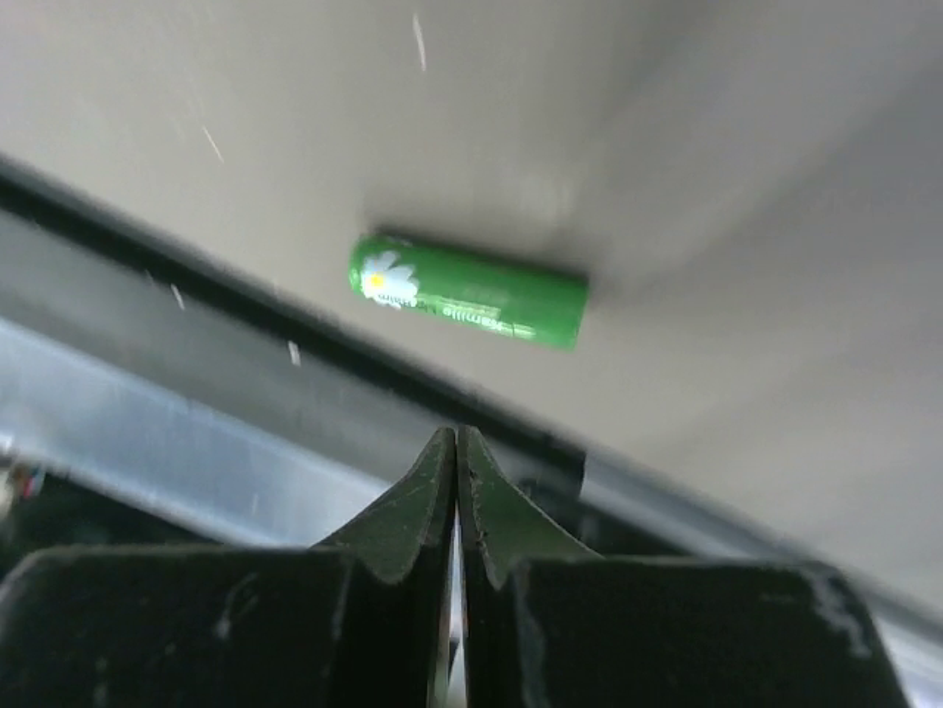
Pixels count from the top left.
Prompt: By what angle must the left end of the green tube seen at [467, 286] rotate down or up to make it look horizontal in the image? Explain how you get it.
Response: Ends: left [350, 252]; right [581, 319]
Result: turn it down by 16°

